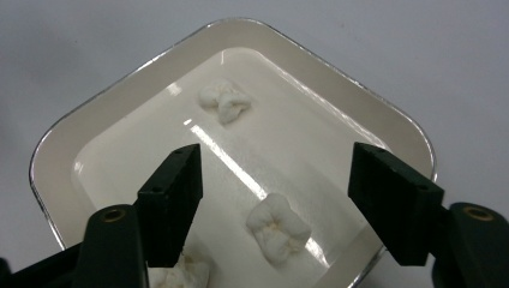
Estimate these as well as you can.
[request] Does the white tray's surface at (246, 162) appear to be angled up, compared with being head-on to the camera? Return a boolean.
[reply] True
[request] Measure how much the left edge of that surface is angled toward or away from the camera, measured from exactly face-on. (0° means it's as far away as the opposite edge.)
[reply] 6° away
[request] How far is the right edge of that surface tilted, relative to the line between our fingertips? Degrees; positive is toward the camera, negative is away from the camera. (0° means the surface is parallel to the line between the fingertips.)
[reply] 4
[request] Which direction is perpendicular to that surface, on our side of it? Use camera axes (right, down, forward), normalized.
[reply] [-0.07, -0.48, -0.88]
